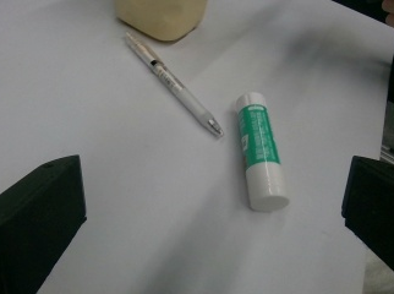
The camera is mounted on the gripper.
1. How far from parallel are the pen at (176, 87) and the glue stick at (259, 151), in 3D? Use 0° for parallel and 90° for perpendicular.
39 deg.
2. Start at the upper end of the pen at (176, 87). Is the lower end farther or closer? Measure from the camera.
Closer.
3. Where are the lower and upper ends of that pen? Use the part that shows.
(221, 135) and (126, 33)
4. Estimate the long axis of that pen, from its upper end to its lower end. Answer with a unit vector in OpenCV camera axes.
[0.61, 0.71, -0.35]
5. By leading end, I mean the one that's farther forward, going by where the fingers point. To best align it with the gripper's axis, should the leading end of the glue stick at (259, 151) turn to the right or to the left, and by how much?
Turn it left by 1 deg.
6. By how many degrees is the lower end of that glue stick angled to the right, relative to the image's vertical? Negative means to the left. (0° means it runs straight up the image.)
10
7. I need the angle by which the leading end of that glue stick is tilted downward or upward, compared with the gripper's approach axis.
Up by 36 deg.
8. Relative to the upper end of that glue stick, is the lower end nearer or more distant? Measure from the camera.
Nearer.
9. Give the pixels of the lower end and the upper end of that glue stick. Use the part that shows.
(270, 211) and (249, 93)
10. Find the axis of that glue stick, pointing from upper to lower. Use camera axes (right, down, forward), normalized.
[0.01, 0.81, -0.59]
